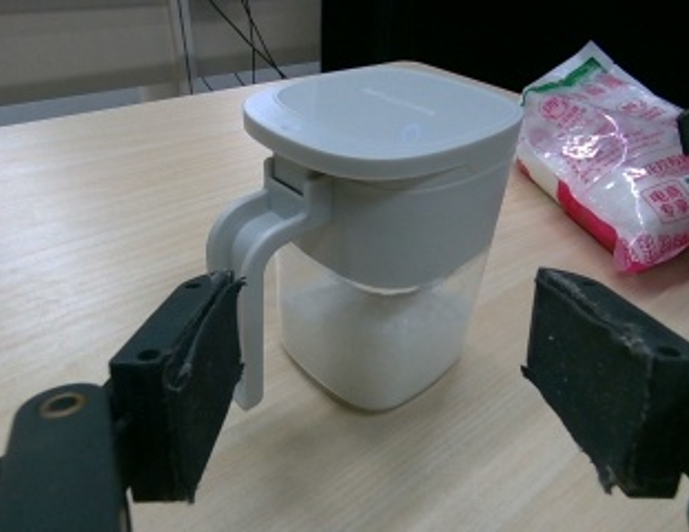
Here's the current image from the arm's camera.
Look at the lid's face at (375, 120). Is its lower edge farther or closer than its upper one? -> Closer.
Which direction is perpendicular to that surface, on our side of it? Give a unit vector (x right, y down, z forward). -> [0.04, -0.79, -0.62]
